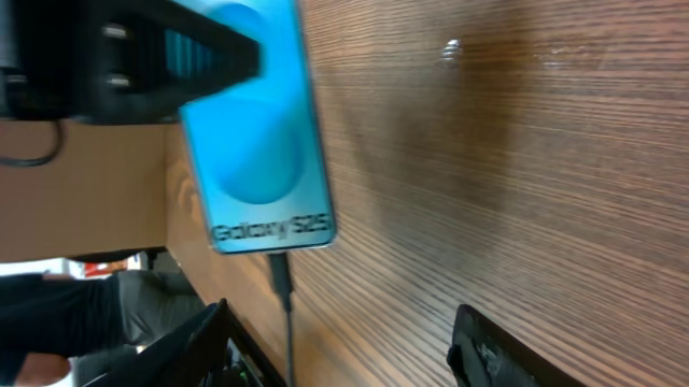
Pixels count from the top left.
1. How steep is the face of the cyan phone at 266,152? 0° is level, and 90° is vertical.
40°
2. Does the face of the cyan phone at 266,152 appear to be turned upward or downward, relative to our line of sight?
Downward
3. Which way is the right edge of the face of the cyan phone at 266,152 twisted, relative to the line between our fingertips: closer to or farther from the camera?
Closer to the camera
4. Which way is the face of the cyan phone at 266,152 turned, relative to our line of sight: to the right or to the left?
To the left
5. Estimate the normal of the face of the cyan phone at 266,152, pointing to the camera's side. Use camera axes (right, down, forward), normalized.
(-0.19, 0.24, -0.95)
